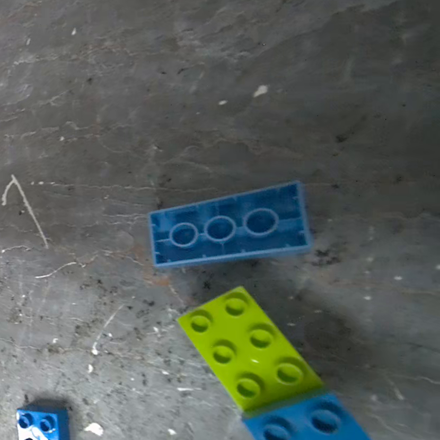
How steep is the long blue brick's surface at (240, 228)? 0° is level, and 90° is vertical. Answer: 5°
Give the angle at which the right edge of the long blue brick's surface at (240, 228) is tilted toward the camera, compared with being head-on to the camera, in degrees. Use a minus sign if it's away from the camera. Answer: -3
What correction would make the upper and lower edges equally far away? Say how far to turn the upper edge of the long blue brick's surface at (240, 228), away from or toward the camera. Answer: turn it toward the camera by 7°
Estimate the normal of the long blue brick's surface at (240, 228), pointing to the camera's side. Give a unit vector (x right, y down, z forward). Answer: [0.02, -0.13, -0.99]
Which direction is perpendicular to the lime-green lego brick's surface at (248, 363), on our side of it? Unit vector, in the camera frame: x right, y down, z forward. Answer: [-0.13, -0.22, -0.97]
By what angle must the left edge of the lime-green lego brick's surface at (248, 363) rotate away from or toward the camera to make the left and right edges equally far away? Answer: turn it toward the camera by 5°
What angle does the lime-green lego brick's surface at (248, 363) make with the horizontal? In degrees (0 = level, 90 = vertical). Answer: 5°
